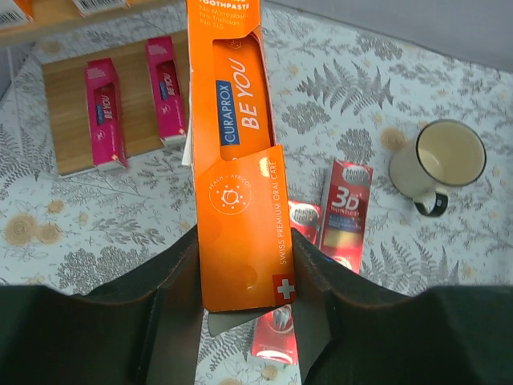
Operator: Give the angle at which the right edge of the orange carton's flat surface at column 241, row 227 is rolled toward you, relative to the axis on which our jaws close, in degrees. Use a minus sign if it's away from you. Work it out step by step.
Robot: Normal (right, down, forward): (0.07, -0.22, -0.97)
Line between the fingertips: (1.00, 0.00, 0.02)
Result: -3
